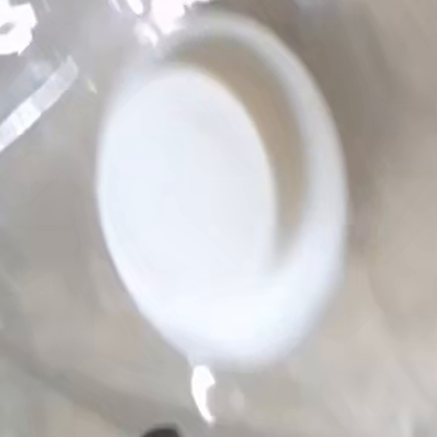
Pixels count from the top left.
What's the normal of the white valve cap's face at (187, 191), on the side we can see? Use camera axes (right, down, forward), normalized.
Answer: (-0.55, 0.29, -0.78)
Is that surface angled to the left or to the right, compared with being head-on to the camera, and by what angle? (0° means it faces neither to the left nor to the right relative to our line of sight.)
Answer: 37 degrees left
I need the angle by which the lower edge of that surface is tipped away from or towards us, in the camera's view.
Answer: 19 degrees away
